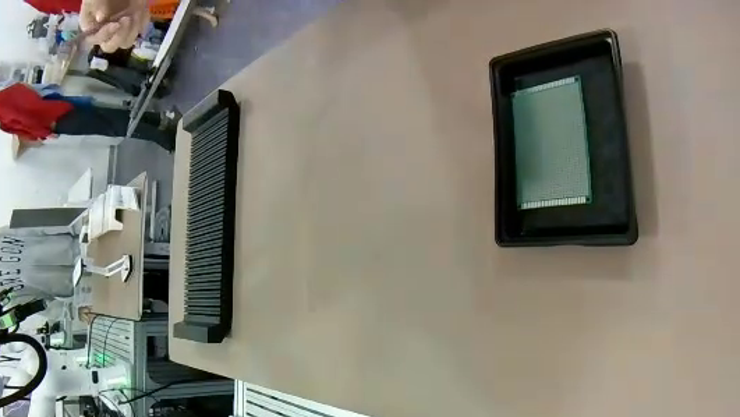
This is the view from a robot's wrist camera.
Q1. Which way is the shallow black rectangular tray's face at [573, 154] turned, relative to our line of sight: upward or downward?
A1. upward

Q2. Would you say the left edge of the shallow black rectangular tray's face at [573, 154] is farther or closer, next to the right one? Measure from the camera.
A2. farther

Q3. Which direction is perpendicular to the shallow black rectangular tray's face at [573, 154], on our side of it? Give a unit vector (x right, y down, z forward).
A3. [-0.71, -0.15, -0.68]

